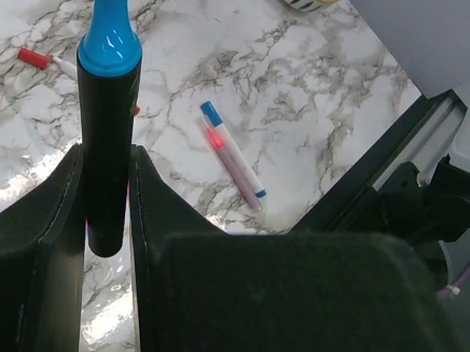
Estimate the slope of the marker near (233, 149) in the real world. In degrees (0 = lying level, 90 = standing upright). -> 1°
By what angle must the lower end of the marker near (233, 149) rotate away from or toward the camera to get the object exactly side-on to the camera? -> turn it 1° toward the camera
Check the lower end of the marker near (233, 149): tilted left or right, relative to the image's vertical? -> right
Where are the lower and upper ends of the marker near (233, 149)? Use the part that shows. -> (264, 197) and (204, 102)
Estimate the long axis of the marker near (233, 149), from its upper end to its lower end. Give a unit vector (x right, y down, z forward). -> x=0.51, y=0.86, z=0.08
